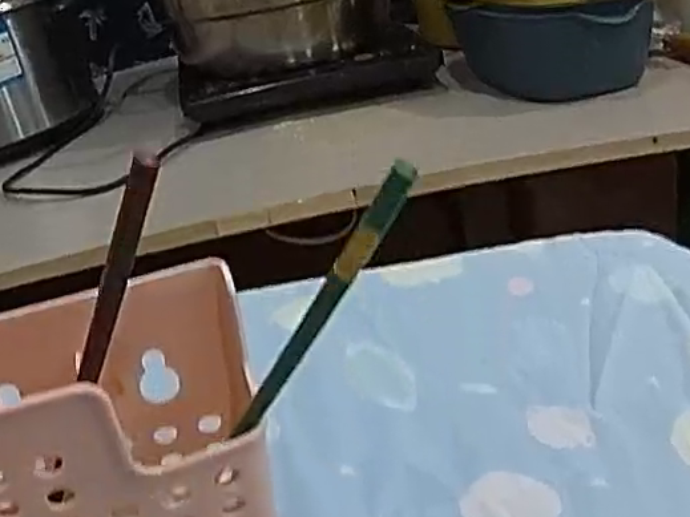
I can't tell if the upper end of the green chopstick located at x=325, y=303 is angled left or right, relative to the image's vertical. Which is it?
Right
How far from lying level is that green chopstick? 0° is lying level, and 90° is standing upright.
55°
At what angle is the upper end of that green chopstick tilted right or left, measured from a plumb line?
Right by 33°
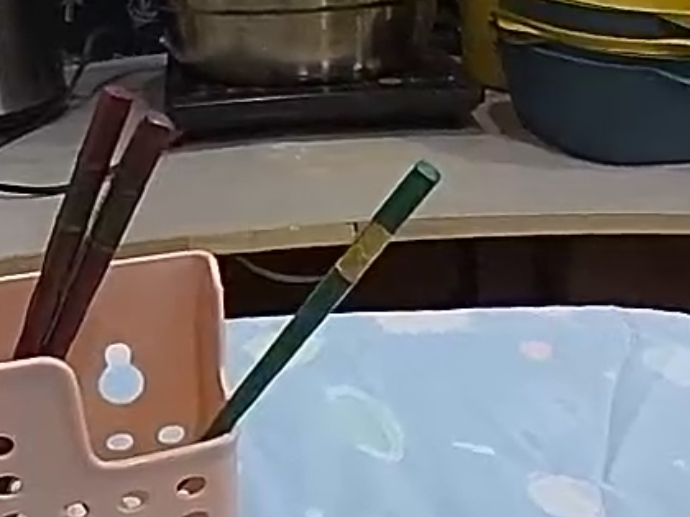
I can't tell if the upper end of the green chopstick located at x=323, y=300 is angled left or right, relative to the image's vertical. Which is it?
Right
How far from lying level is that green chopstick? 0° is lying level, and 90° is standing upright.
55°
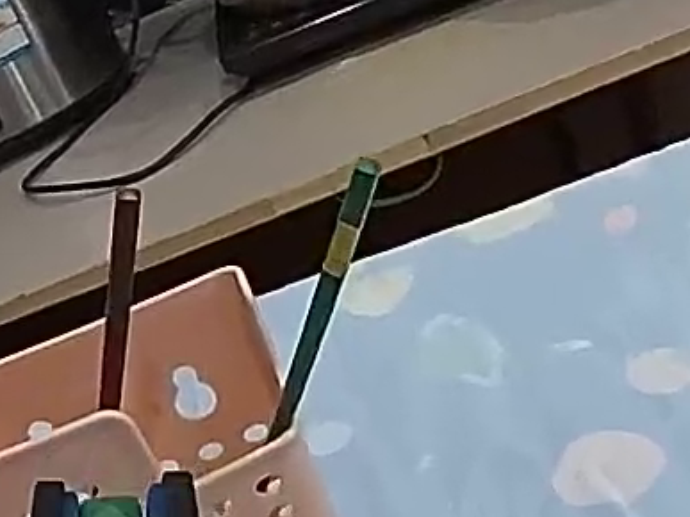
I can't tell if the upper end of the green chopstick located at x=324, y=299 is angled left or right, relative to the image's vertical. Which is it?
Right
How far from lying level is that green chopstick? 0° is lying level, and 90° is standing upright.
55°
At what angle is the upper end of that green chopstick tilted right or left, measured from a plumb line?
Right by 31°
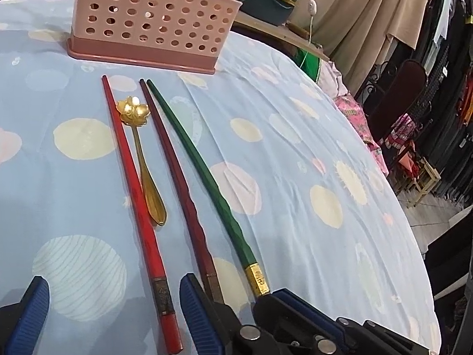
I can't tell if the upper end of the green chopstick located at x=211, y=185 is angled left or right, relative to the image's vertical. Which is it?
Left
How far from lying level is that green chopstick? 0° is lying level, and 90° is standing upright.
1°
